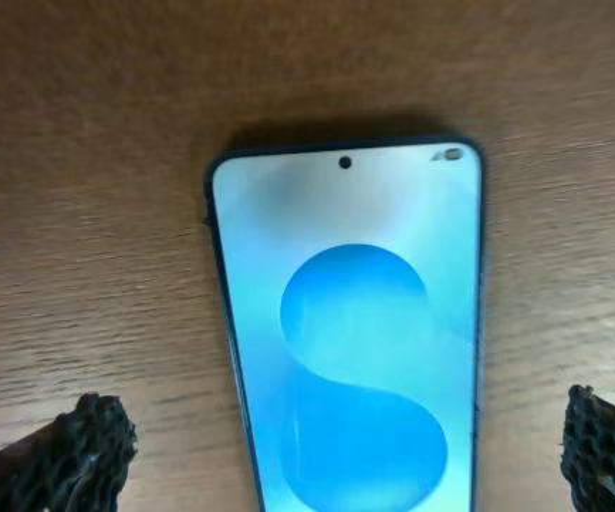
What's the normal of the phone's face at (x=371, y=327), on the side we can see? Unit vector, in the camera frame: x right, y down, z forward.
[-0.05, 0.33, -0.94]
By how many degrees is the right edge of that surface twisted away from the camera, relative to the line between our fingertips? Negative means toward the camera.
2
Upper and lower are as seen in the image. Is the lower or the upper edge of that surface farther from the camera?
The lower edge.
